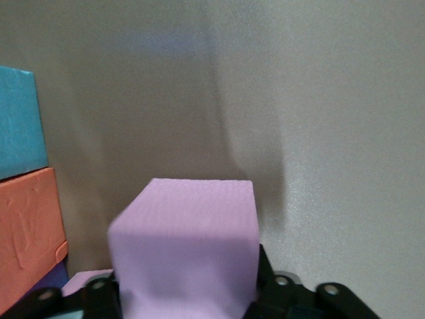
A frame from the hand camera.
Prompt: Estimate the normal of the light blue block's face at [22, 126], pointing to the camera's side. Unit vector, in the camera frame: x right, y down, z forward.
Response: [1.00, -0.06, -0.07]

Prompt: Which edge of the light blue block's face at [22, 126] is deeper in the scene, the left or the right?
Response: right

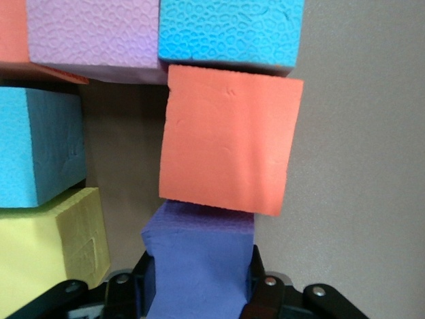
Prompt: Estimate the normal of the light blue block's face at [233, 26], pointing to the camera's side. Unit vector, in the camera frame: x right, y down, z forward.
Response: [-0.13, 0.15, -0.98]

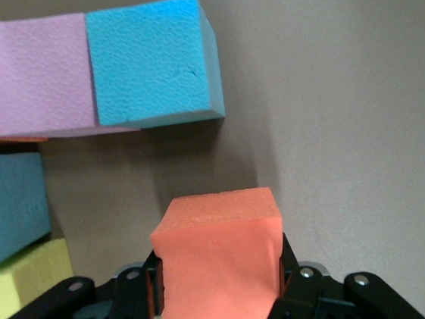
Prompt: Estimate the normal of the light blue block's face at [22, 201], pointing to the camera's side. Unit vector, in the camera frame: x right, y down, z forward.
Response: [0.99, -0.12, -0.02]

